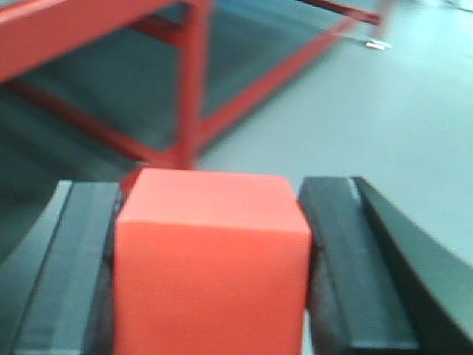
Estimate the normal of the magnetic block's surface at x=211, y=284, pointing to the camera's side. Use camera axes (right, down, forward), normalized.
[0.07, 0.36, -0.93]
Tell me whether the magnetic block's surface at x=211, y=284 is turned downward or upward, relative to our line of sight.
down
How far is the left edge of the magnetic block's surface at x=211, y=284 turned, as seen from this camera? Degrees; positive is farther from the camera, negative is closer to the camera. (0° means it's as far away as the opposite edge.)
-2
